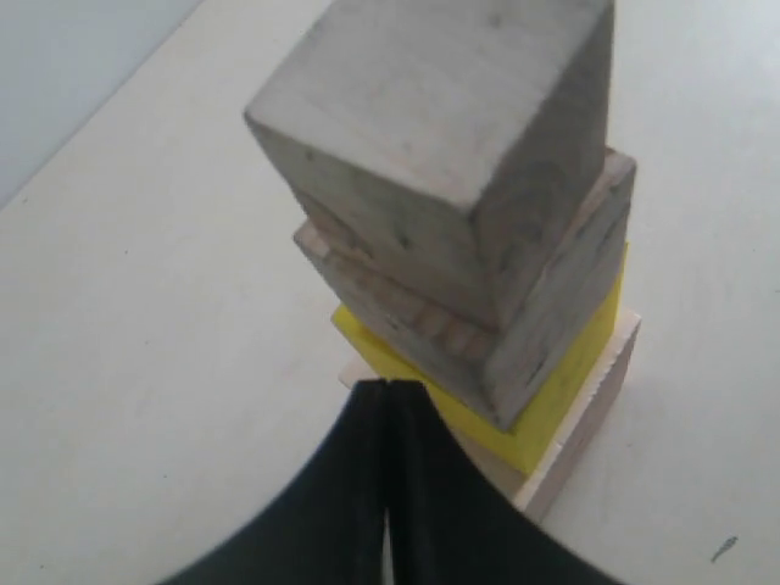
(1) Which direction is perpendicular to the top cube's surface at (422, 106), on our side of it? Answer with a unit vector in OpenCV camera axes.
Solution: [-0.22, -0.42, -0.88]
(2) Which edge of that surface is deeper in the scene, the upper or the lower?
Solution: Upper
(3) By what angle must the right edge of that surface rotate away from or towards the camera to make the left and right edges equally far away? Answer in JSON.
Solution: {"turn": "away", "degrees": 14}
